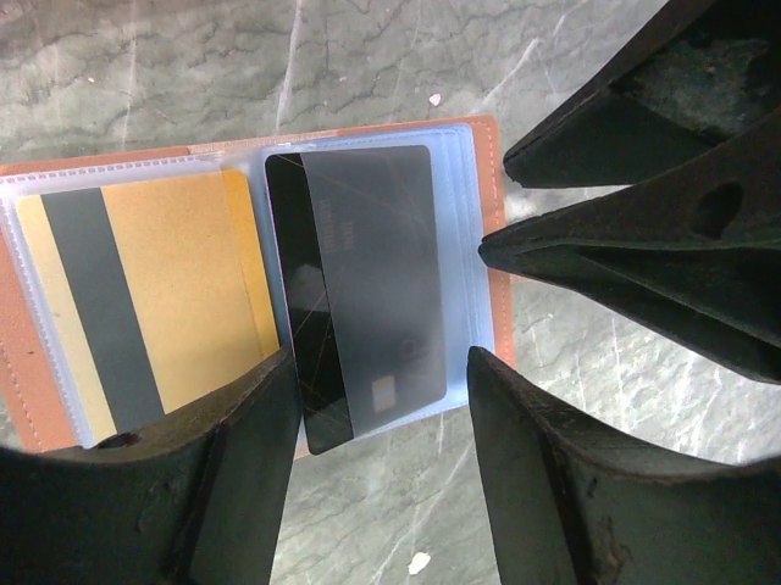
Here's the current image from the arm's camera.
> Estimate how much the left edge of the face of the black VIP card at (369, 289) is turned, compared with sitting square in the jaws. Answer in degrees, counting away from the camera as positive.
-34
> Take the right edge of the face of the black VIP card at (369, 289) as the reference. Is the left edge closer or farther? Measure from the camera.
Closer
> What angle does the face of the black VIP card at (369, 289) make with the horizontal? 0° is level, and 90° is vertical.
11 deg
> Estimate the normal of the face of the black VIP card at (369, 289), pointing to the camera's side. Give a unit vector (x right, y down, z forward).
x=0.54, y=0.10, z=-0.84
